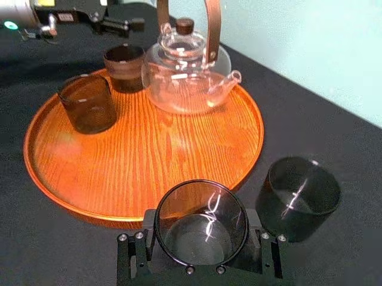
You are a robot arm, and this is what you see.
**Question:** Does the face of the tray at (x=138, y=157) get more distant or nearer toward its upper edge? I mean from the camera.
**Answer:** more distant

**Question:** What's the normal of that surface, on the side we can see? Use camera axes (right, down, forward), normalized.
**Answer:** [0.01, -0.71, -0.71]

